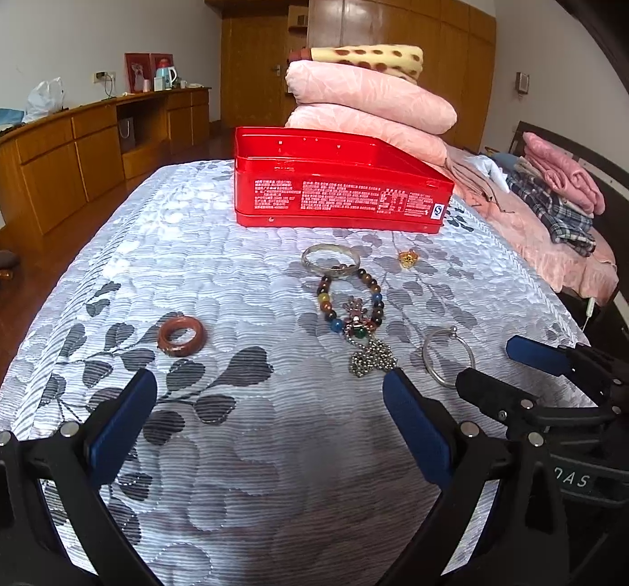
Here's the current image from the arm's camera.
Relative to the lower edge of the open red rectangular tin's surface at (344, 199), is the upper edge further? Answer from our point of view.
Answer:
no
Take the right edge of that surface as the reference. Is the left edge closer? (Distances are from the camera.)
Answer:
yes
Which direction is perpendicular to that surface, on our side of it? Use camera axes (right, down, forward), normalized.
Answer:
[0.23, 0.66, -0.72]
